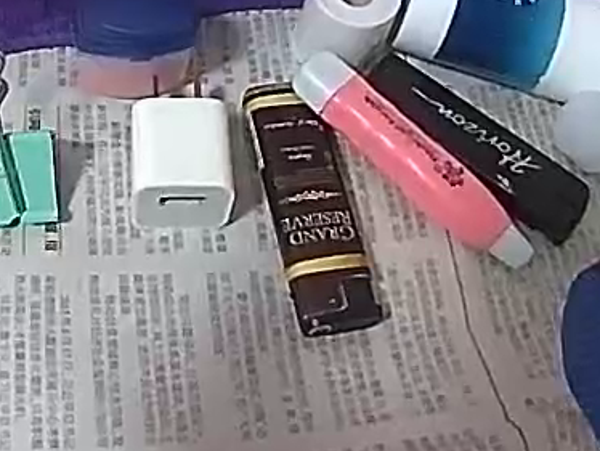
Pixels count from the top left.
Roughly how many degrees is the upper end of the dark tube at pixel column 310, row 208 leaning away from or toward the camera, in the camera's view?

26 degrees away.

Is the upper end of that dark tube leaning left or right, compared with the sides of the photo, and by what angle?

16 degrees left.

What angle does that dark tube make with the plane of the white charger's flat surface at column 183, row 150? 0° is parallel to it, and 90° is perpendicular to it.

3 degrees.

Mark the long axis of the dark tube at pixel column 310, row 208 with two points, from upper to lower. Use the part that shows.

column 272, row 80 and column 345, row 336

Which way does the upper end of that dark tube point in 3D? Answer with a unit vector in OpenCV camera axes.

(-0.24, -0.87, 0.42)

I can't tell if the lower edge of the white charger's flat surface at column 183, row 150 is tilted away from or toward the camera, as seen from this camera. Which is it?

Toward.

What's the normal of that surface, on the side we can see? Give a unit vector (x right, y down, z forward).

(0.13, -0.41, -0.90)

